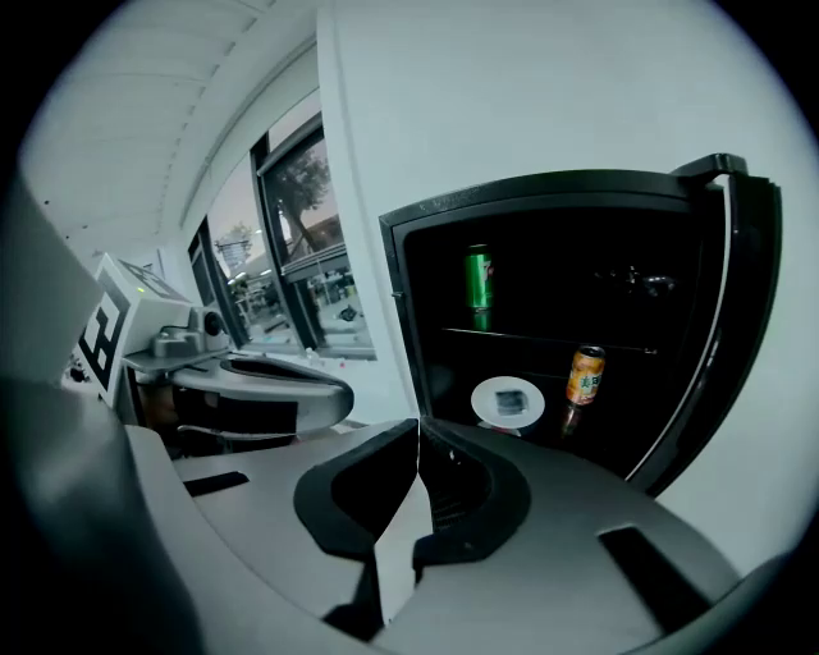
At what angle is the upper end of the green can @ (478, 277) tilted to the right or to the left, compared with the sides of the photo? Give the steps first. Ends: upper (477, 244); lower (479, 309)
Result: To the left by 2 deg.
